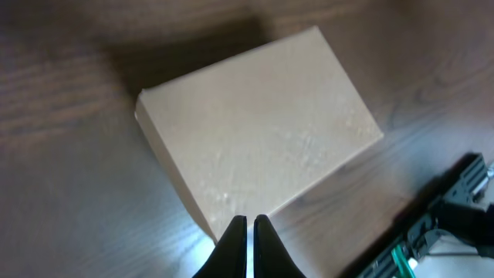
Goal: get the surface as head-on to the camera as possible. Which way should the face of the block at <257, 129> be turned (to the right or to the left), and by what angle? Turn it to the left by 26°.
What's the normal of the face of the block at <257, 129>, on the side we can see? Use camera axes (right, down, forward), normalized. [0.40, -0.01, -0.92]
